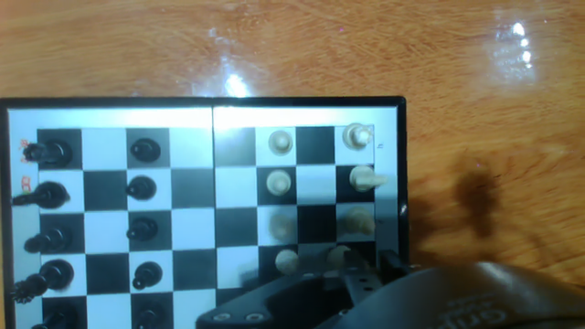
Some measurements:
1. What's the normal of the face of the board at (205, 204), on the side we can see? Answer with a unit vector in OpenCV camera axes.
[0.08, 0.01, -1.00]
